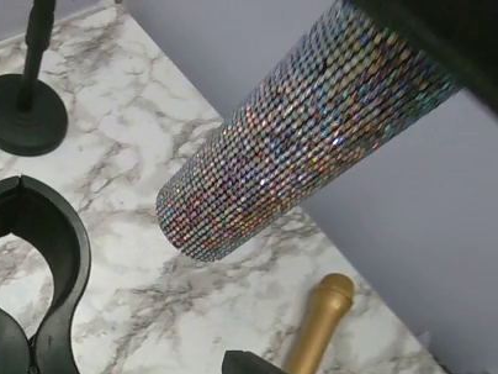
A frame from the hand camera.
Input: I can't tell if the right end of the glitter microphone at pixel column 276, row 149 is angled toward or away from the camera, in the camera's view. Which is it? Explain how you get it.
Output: Ends: right column 411, row 29; left column 171, row 242
Axis, left to right (right, down, forward): (0.64, -0.55, -0.53)
Result: Toward
